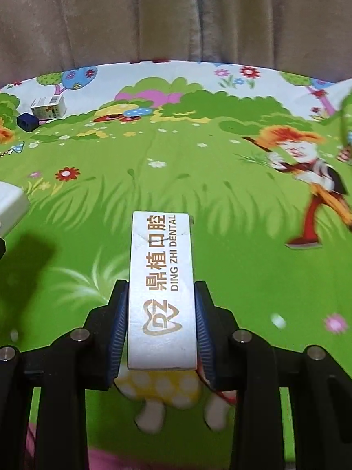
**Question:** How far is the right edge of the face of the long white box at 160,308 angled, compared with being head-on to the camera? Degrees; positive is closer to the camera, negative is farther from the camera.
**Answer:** -2

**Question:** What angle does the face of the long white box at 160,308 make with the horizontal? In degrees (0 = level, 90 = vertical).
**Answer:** 12°

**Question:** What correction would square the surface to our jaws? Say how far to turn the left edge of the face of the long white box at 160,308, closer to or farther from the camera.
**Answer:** Turn it farther from the camera by 1°

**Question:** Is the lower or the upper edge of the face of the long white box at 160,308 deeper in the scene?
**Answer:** The upper edge

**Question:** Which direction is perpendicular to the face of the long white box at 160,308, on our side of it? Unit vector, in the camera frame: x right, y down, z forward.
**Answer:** [0.09, -0.48, -0.88]

